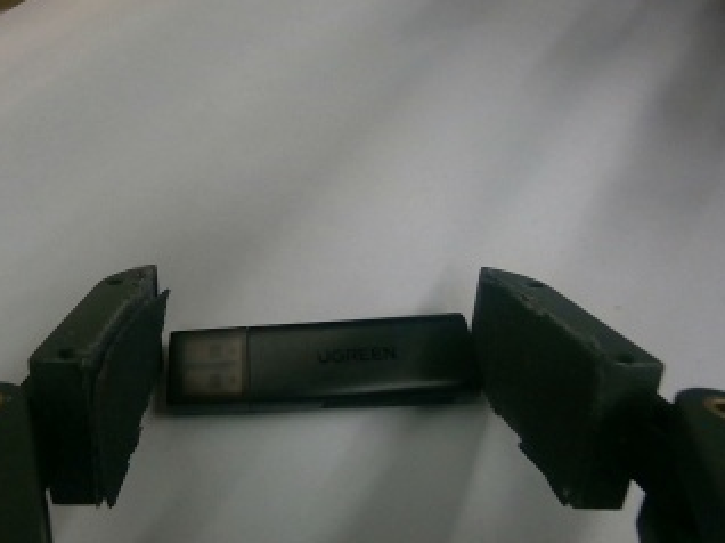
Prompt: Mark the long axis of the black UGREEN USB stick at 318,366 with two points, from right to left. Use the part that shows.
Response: 475,356 and 167,375

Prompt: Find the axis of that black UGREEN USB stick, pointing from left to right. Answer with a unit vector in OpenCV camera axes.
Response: [0.98, -0.06, 0.18]

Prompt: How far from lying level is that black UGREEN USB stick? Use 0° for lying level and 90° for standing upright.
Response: 2 degrees

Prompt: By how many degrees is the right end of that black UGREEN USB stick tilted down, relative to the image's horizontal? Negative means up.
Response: -3

